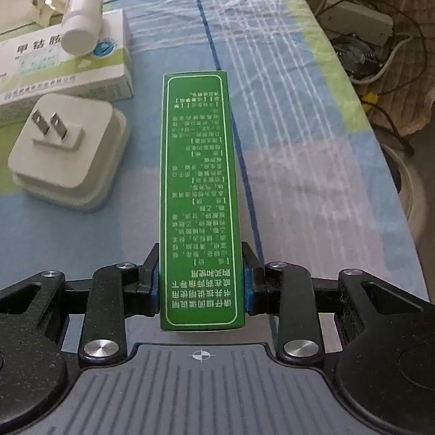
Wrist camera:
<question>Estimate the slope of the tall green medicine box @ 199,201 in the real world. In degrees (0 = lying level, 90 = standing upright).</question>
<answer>1°</answer>
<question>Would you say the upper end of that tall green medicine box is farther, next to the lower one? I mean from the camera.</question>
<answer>Yes</answer>
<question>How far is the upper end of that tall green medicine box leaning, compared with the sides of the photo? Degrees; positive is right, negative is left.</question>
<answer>-1</answer>
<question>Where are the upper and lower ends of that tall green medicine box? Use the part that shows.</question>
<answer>195,70 and 202,331</answer>
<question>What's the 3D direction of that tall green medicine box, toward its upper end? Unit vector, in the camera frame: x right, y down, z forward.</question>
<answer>[-0.04, -0.96, 0.28]</answer>
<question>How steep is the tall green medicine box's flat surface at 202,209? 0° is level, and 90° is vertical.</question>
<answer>1°</answer>
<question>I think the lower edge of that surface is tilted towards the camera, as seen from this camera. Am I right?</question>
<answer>Yes</answer>
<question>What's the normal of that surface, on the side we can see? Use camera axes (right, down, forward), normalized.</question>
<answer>[0.02, -0.28, -0.96]</answer>
